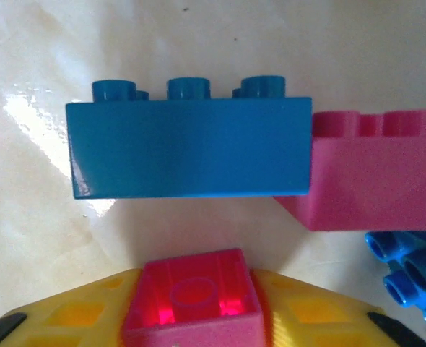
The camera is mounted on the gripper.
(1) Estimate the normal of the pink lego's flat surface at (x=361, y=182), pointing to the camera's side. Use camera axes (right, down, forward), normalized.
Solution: [0.04, 0.14, -0.99]
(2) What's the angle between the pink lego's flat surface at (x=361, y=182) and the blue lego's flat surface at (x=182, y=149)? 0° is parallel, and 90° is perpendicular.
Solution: 2 degrees.
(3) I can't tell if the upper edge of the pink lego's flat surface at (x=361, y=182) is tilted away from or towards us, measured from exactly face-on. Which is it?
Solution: Towards us.
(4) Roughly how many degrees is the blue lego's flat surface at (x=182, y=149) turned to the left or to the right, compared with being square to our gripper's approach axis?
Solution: 1 degree to the left.
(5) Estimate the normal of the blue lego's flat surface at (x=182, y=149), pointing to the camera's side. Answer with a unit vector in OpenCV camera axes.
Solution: [0.05, 0.17, -0.98]
